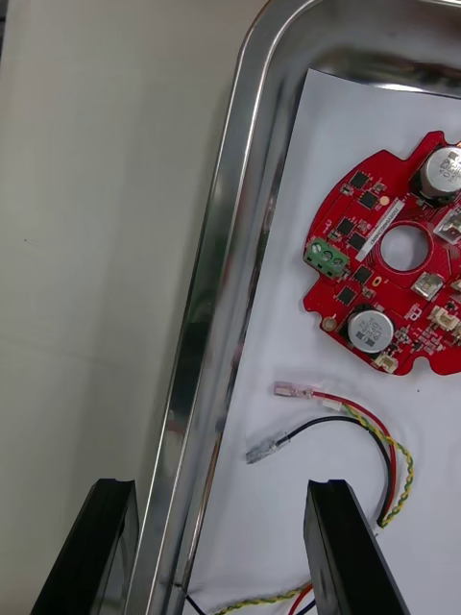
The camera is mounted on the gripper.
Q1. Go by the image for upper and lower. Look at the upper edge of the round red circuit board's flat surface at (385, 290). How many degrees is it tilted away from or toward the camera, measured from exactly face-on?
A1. 0 deg

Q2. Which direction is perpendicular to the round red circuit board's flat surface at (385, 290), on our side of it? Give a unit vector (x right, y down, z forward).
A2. x=-0.23, y=0.05, z=-0.97

